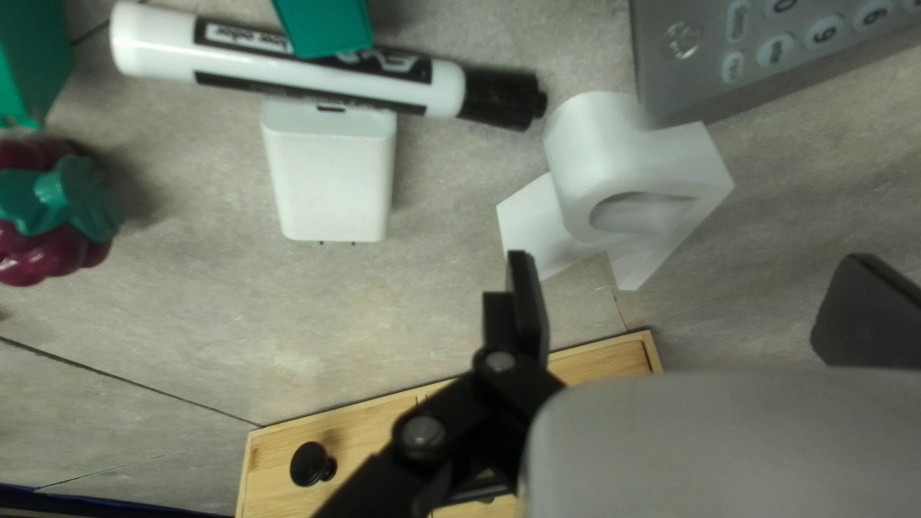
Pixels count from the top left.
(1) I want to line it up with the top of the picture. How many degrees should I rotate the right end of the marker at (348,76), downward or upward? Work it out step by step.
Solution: Ends: right (546,107); left (110,40)
Result: Turn it up by 9°.
